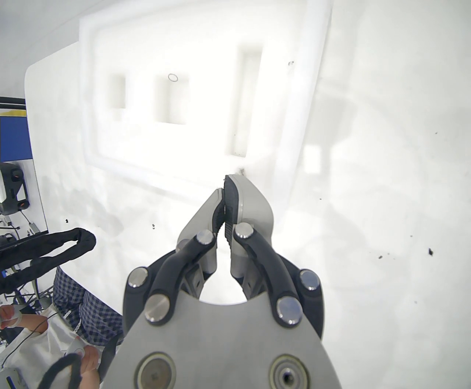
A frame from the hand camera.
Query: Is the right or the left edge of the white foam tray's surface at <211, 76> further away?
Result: the left edge
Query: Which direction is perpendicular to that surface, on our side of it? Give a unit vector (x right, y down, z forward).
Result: [-0.36, 0.27, -0.89]
